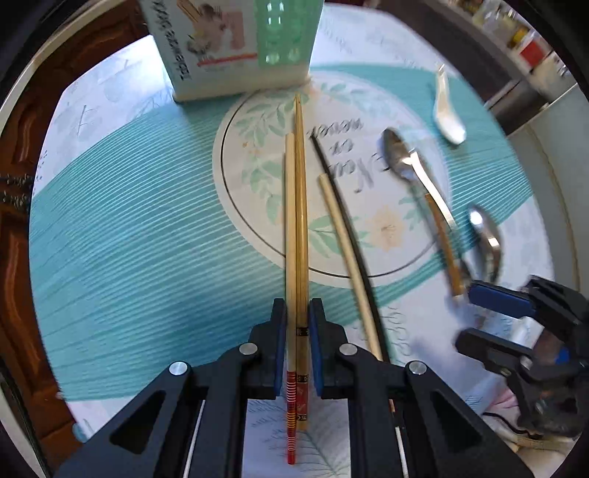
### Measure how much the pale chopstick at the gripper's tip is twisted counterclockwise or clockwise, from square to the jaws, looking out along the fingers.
1° counterclockwise.

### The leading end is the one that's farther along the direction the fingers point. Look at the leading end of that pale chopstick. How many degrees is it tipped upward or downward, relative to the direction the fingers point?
63° upward.

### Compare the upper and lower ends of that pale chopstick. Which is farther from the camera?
The upper end.

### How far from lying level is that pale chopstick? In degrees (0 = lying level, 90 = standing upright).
2°.

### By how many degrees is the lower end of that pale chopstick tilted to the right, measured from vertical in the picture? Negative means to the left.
1

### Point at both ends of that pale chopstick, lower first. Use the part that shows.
x=302, y=430 and x=298, y=93

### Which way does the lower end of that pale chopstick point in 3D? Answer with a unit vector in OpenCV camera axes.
[0.01, 0.97, -0.24]

